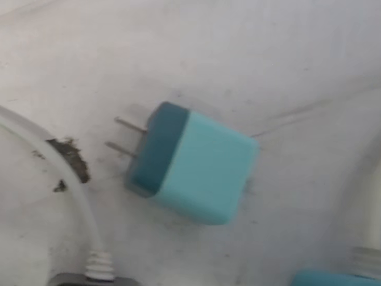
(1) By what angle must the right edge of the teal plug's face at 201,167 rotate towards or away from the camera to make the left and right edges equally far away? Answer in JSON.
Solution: {"turn": "towards", "degrees": 22}
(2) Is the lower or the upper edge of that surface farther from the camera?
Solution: Upper.
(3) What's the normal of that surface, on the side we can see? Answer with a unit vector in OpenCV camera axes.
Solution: [0.35, -0.20, -0.91]
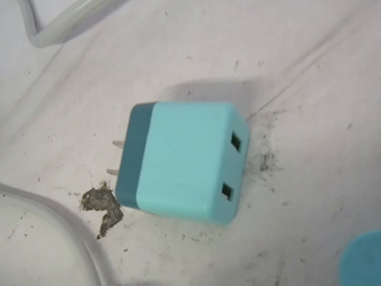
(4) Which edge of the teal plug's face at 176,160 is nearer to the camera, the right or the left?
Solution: Right.
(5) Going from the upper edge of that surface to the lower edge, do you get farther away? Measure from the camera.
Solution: No.
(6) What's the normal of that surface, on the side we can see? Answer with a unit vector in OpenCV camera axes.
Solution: [-0.44, -0.33, -0.84]
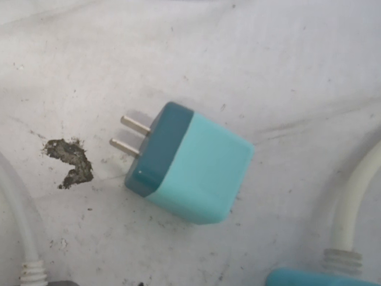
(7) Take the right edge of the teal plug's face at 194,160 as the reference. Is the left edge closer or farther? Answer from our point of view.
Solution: Closer.
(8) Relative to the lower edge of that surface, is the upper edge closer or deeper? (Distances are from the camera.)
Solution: Deeper.
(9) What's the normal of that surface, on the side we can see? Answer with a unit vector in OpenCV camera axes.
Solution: [0.42, -0.32, -0.85]
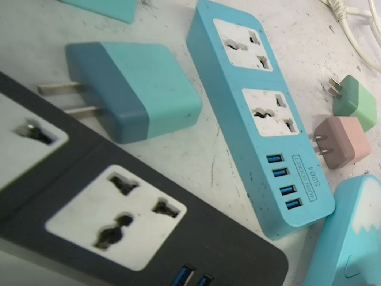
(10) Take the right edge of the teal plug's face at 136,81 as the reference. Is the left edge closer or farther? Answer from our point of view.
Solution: Closer.
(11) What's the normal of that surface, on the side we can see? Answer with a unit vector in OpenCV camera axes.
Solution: [0.23, -0.49, -0.84]
